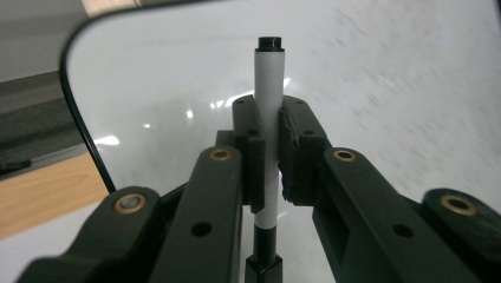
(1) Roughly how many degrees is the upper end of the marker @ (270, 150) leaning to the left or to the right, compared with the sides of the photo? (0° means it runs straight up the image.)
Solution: 0°.
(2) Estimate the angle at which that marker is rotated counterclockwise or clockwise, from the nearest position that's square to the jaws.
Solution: CCW by 1°.
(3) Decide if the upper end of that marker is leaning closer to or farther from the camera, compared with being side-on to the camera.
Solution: Closer.
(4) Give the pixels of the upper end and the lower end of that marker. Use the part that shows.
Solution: (271, 37) and (269, 266)
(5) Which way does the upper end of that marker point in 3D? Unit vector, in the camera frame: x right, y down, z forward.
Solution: (-0.01, -0.98, -0.22)
